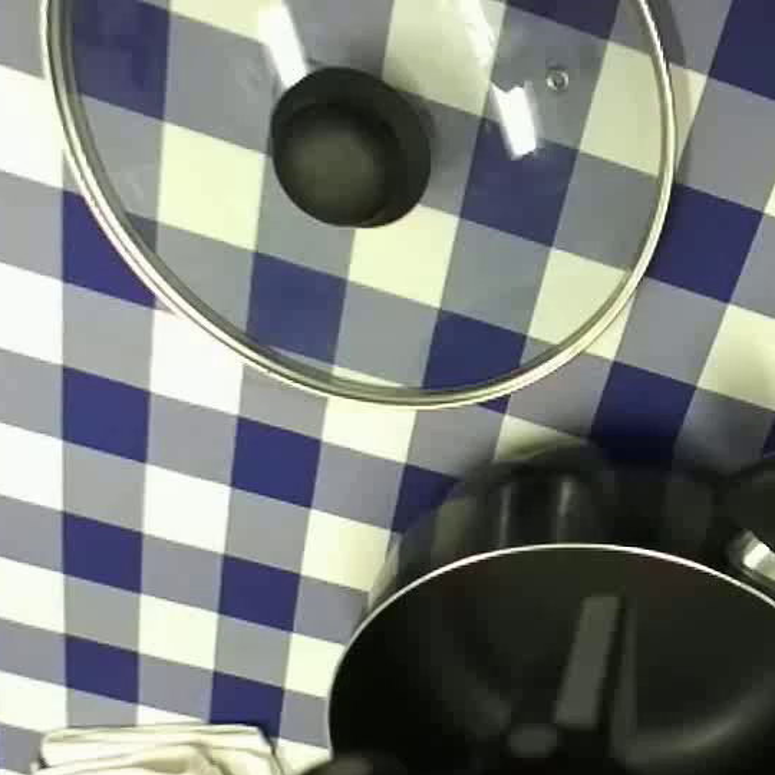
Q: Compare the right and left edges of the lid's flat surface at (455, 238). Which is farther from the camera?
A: left
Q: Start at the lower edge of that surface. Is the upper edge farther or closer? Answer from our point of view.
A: closer
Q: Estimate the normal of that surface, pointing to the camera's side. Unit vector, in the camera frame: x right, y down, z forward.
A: x=-0.29, y=0.45, z=-0.85
